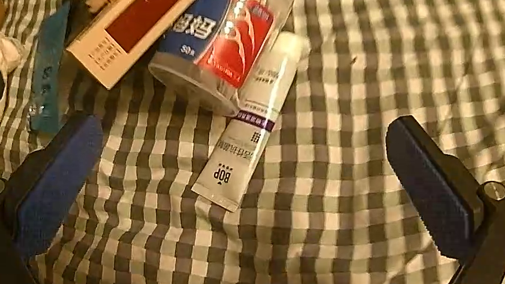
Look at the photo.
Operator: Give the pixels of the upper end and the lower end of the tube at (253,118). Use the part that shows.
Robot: (292,32) and (212,202)
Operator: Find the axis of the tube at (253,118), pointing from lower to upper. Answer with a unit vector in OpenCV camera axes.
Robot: [0.41, -0.90, 0.11]
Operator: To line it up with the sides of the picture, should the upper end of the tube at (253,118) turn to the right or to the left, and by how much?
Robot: turn it to the left by 25 degrees
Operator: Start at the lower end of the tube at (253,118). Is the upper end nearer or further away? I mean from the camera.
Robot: further away
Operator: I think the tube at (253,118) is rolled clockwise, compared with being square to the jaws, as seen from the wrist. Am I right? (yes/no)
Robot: yes
